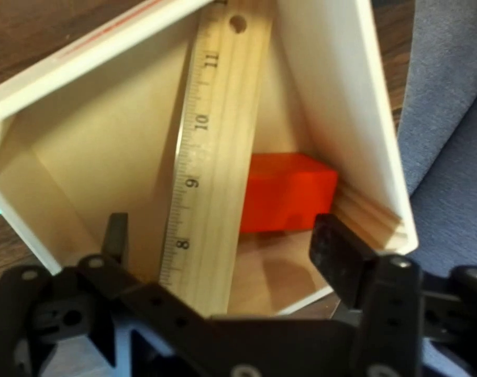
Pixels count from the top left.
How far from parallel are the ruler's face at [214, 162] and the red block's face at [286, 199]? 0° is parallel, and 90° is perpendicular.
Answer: 20°
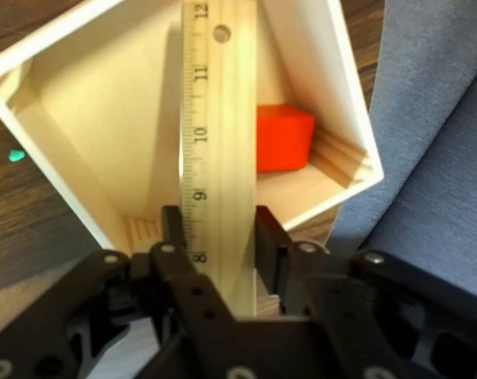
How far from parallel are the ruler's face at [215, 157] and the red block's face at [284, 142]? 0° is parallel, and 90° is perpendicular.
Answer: 22°
